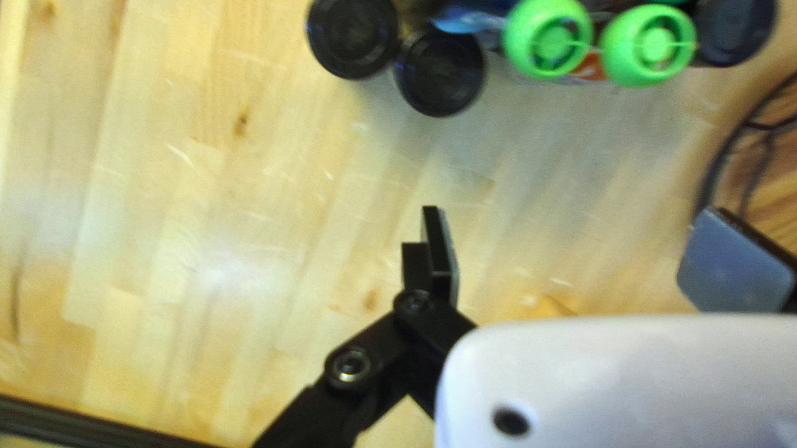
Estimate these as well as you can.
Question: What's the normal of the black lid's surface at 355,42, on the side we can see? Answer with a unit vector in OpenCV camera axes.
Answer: [0.15, 0.31, -0.94]

